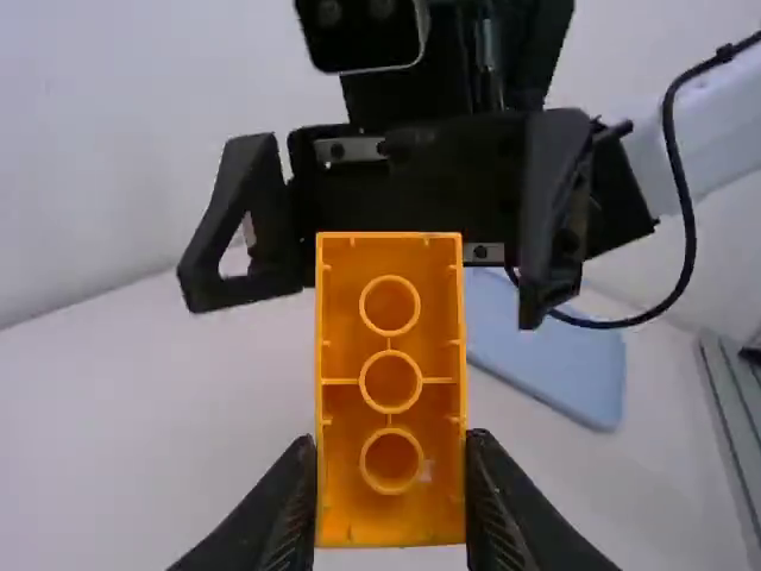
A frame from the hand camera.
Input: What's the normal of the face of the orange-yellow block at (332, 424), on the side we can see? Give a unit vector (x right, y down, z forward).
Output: [-0.02, -0.18, -0.98]
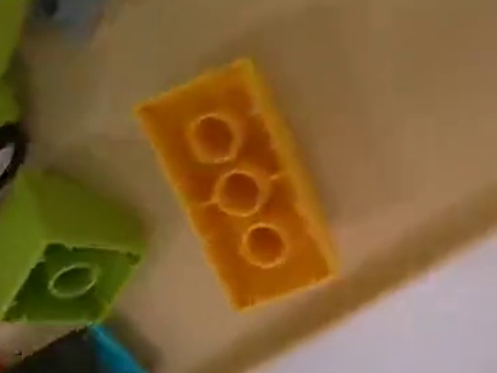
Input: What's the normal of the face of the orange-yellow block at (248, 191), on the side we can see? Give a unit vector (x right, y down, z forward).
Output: [-0.18, 0.27, -0.94]
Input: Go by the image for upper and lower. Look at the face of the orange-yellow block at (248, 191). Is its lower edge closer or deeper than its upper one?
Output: deeper
